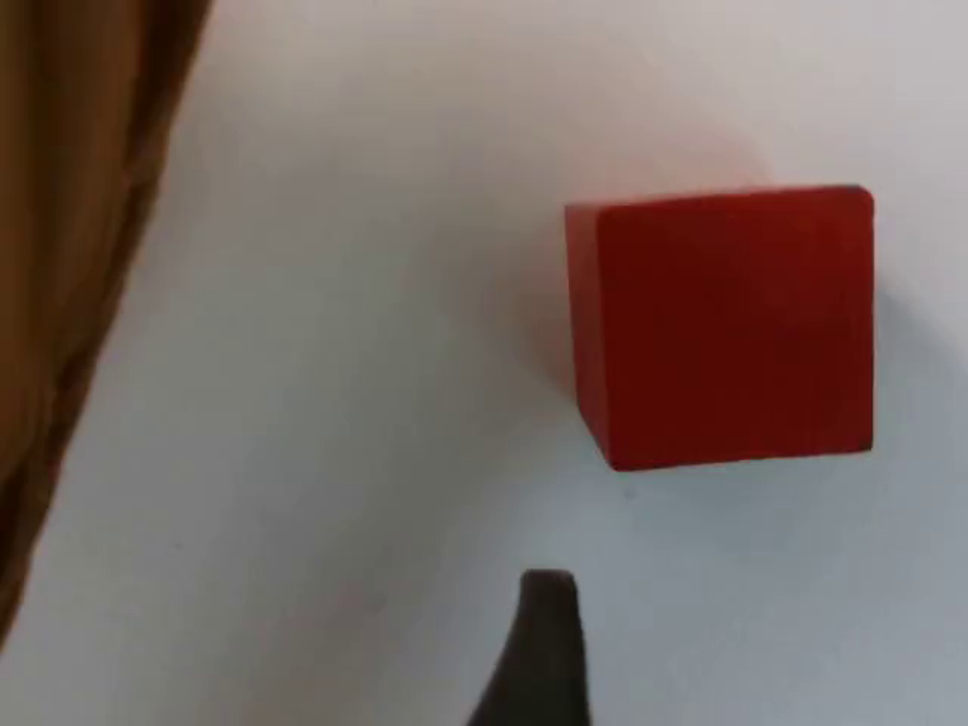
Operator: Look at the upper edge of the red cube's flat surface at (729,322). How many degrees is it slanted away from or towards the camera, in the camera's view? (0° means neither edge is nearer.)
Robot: 7° towards the camera
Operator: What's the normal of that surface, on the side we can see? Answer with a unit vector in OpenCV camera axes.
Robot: x=0.00, y=0.16, z=-0.99
